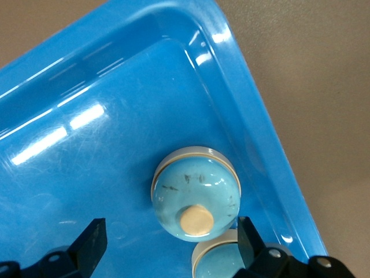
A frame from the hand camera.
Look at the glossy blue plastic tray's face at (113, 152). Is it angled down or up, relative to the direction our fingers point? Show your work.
Normal (right, down, forward): x=-0.02, y=0.27, z=-0.96
Fingers: x=0.00, y=-0.11, z=0.99
Result: Down
